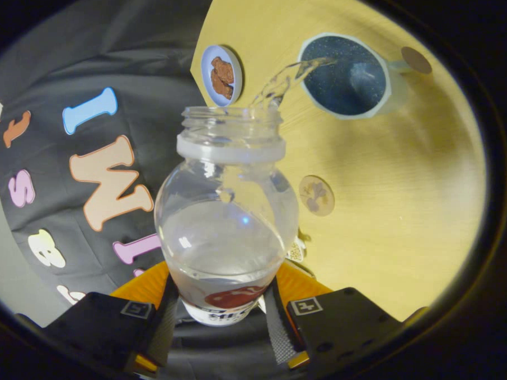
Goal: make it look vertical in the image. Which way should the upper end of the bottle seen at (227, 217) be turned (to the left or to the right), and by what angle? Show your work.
Ends: upper (228, 105); lower (223, 326)
Result: Turn it to the left by 1°.
